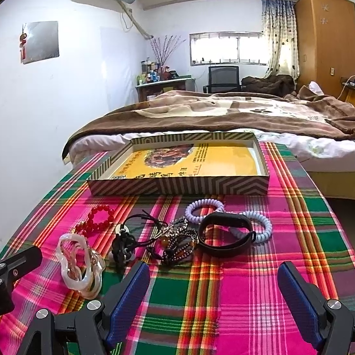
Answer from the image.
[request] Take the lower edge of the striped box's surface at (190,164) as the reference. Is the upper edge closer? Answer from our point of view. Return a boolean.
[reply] false
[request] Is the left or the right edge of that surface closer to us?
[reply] right
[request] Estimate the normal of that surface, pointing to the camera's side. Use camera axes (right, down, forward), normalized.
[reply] (-0.14, -0.88, -0.45)
